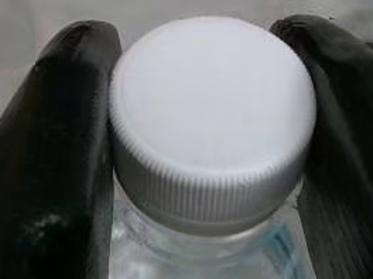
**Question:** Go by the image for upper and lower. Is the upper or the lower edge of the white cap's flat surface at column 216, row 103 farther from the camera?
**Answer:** The upper edge.

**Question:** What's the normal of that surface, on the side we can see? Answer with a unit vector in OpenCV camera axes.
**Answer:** x=-0.01, y=-0.55, z=-0.84

